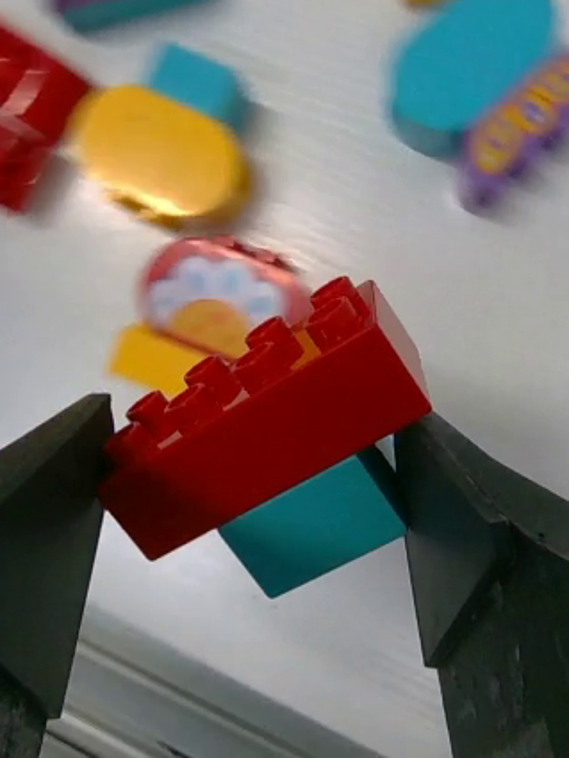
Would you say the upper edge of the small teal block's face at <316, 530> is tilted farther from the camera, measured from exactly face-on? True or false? False.
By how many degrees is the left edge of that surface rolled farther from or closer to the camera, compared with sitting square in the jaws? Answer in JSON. {"direction": "farther", "degrees": 4}
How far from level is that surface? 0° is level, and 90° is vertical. 23 degrees.
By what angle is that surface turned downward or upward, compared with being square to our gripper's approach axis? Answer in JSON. {"direction": "up", "degrees": 28}
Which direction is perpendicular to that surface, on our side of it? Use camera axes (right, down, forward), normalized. x=-0.07, y=0.44, z=-0.89
